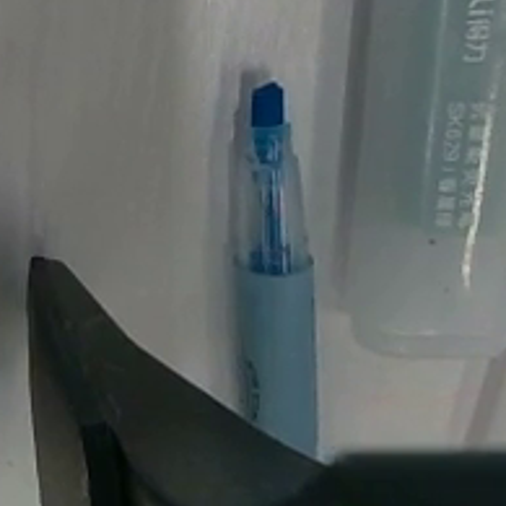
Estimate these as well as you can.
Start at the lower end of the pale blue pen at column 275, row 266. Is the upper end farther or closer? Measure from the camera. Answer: Closer
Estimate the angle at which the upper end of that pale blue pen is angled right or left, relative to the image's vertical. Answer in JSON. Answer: {"direction": "left", "degrees": 3}
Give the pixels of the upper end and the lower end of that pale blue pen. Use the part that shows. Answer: column 264, row 84 and column 285, row 455
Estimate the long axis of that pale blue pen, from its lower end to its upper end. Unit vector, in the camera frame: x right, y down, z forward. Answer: (-0.05, -0.95, -0.31)
